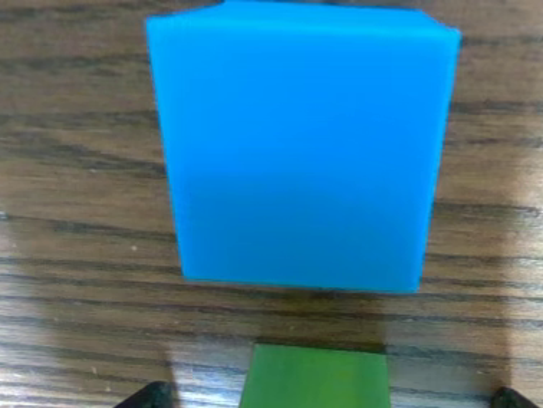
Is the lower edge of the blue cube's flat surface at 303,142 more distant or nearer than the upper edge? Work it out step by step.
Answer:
Normal (right, down, forward): [-0.17, 0.40, -0.90]
Result: more distant
